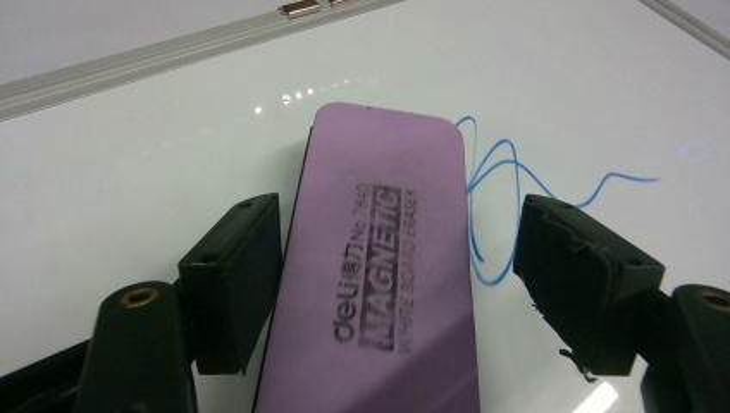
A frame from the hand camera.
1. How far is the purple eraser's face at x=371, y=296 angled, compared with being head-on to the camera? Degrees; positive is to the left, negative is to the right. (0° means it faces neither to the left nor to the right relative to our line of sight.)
-3
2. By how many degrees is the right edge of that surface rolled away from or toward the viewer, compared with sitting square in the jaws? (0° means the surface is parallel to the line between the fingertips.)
away from the viewer by 2°
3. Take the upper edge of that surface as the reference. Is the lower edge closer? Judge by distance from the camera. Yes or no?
yes
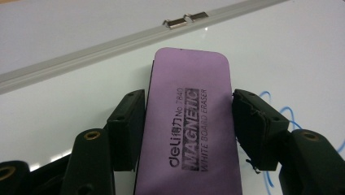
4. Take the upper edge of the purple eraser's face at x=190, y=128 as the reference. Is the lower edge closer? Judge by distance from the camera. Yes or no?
yes
